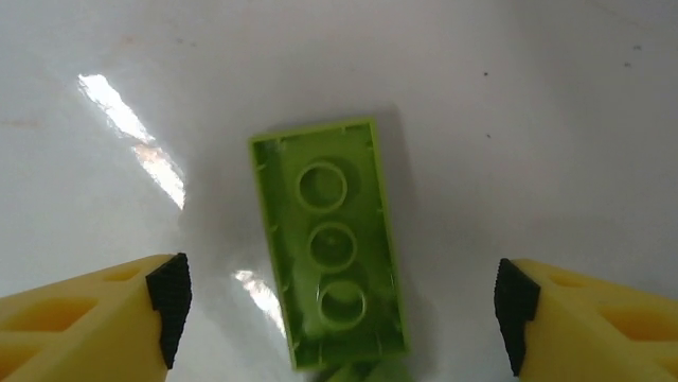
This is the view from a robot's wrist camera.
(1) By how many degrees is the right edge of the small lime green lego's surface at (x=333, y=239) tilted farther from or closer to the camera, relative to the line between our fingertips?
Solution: Farther by 6 degrees
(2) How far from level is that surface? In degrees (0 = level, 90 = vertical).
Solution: 5 degrees
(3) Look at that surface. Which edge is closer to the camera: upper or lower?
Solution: Upper
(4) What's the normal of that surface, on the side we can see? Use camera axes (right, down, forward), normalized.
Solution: (0.10, 0.24, -0.97)
